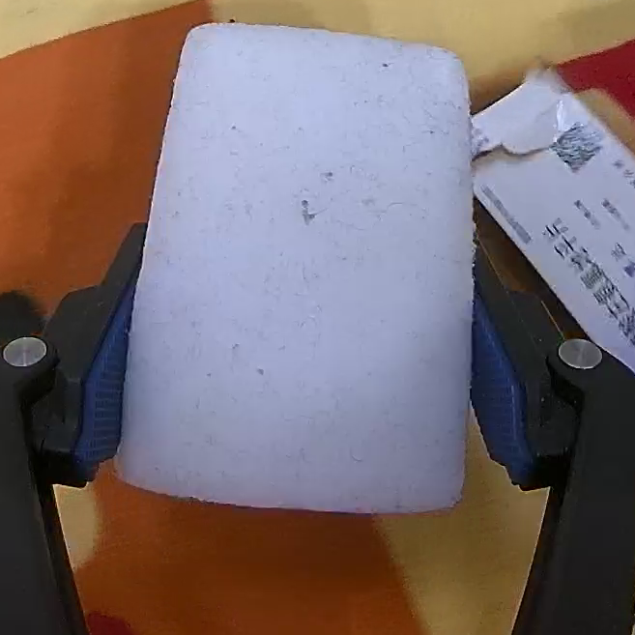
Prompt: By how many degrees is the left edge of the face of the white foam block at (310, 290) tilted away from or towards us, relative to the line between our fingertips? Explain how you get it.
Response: Normal (right, down, forward): (0.09, -0.12, -0.99)
Line between the fingertips: (1.00, 0.00, 0.04)
Result: towards by 3 degrees

